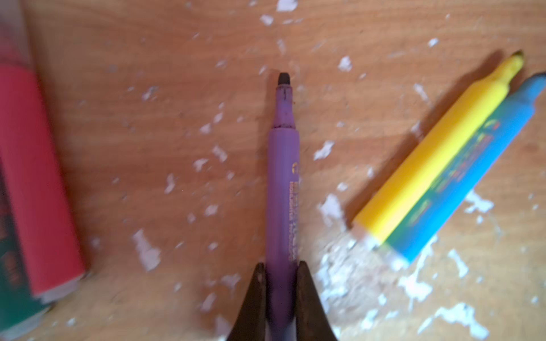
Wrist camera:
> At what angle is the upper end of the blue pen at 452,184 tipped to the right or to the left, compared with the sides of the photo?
Right by 37 deg
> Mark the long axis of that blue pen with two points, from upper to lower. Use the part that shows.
537,71 and 390,266
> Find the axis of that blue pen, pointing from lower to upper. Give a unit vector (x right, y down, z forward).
[0.66, -0.75, 0.01]
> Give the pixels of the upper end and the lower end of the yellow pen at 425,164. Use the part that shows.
521,51 and 360,240
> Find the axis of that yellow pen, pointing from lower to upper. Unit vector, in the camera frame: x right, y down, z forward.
[0.69, -0.72, 0.01]
